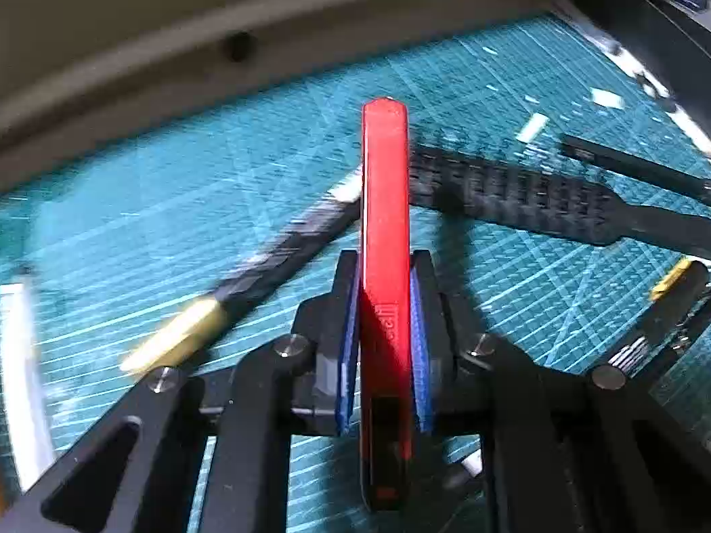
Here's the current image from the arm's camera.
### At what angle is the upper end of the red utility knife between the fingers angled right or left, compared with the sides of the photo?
0°

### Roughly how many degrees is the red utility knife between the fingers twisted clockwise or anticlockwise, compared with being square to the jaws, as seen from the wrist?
0°

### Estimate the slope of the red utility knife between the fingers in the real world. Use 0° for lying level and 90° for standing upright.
17°

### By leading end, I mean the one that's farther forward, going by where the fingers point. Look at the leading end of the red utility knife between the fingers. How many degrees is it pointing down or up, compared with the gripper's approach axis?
up by 53°

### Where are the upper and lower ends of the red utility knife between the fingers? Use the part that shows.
(385, 98) and (384, 509)

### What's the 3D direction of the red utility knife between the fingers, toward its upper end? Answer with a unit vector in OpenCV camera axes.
(0.02, -0.99, 0.11)

